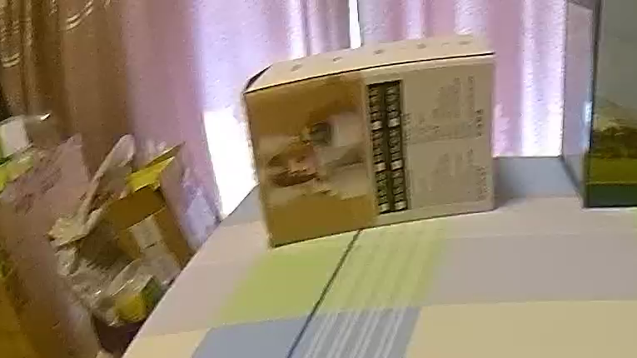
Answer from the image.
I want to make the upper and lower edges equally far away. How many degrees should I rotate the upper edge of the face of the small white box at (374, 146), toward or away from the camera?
turn it away from the camera by 16 degrees

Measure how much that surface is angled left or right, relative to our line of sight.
0 degrees

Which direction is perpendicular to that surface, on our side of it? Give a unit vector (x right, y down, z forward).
[-0.07, 0.31, -0.95]

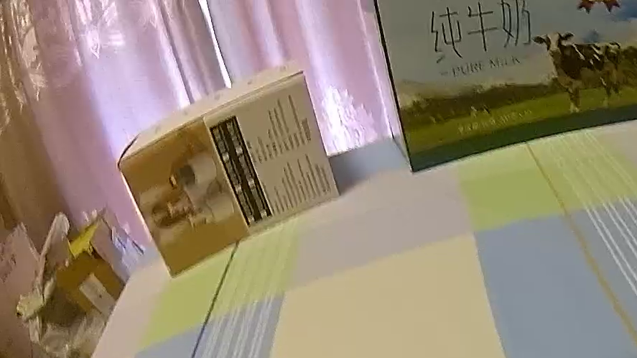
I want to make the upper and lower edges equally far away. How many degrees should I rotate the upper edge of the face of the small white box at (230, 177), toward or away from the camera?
turn it away from the camera by 16 degrees

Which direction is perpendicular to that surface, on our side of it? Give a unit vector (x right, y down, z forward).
[0.13, 0.29, -0.95]

